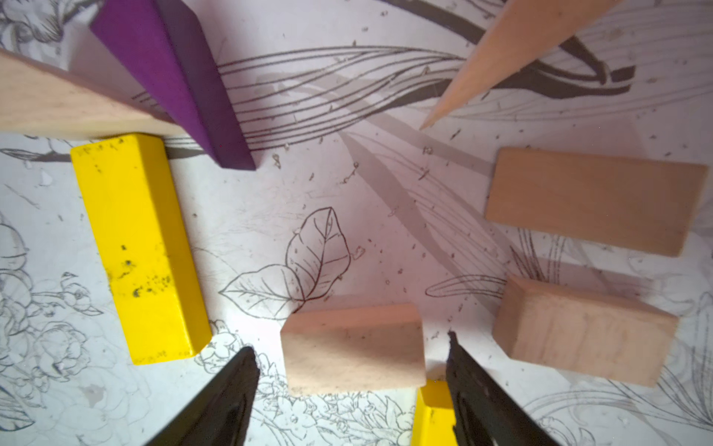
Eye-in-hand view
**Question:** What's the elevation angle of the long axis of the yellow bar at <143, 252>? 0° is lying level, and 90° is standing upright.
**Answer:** 1°

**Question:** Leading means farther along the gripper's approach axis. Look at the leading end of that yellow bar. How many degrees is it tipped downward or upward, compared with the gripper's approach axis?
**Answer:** 71° up

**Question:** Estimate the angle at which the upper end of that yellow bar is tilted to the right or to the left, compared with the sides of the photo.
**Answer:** 14° left

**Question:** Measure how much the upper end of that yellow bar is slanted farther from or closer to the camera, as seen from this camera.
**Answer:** 6° closer

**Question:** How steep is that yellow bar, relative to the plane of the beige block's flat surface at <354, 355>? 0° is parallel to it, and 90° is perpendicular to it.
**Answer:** 1°

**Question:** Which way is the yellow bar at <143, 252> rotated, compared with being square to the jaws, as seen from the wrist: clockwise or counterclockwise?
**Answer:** CCW

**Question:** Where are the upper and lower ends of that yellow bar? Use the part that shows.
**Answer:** <115, 134> and <171, 366>

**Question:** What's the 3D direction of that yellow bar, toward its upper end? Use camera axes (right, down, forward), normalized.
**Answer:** (-0.15, -0.98, -0.15)

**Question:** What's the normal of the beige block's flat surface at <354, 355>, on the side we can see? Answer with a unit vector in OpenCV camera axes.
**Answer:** (-0.02, 0.16, -0.99)

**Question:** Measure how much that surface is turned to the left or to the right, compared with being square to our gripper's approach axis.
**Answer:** 2° left

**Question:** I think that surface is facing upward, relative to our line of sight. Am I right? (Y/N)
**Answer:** N

